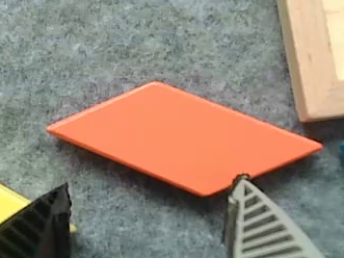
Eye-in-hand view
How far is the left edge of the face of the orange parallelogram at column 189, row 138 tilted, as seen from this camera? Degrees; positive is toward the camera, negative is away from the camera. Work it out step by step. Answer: Normal (right, down, forward): (0.05, -0.08, -1.00)
Result: 5
